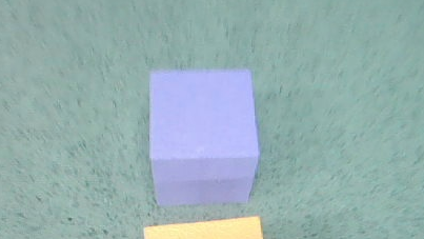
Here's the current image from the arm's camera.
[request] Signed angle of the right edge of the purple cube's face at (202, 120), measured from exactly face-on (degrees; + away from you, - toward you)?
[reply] 1
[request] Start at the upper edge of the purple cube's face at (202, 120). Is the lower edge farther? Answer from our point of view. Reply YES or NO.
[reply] NO
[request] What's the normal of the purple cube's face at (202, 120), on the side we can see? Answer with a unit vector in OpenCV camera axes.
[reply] x=0.03, y=-0.56, z=-0.83
